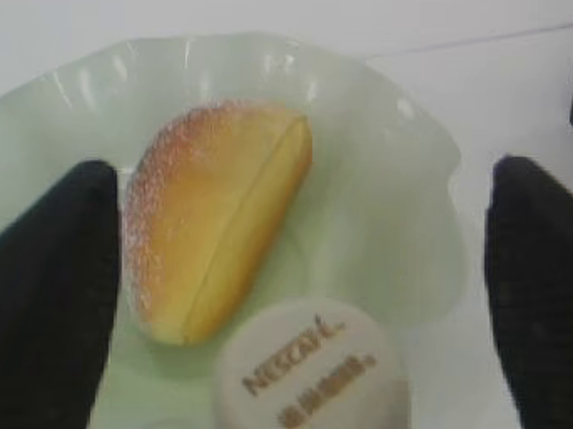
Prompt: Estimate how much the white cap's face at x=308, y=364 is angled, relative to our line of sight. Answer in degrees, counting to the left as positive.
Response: -2

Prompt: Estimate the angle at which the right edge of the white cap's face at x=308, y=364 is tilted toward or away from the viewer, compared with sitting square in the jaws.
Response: 0 deg.

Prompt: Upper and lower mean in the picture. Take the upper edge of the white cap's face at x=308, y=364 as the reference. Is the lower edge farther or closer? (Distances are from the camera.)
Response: Closer.

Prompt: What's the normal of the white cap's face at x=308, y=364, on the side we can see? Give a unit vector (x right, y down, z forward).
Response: [0.01, -0.64, -0.77]

